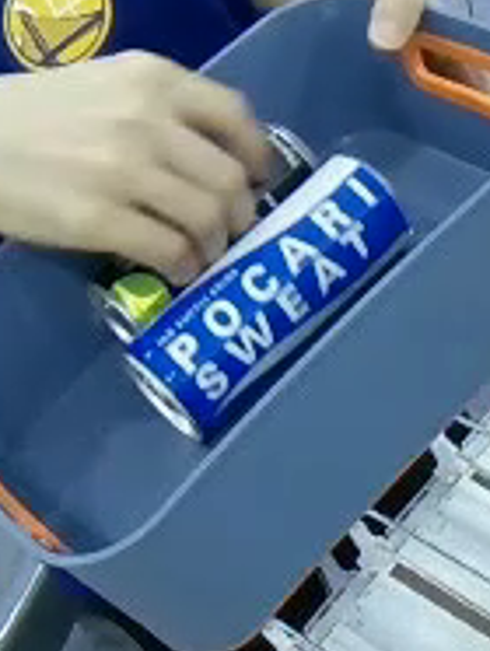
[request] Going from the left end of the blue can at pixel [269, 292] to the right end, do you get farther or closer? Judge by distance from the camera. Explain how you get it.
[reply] Ends: right [386, 183]; left [156, 405]
Axis, left to right (right, down, forward): x=0.70, y=-0.67, z=0.25
Result: Farther
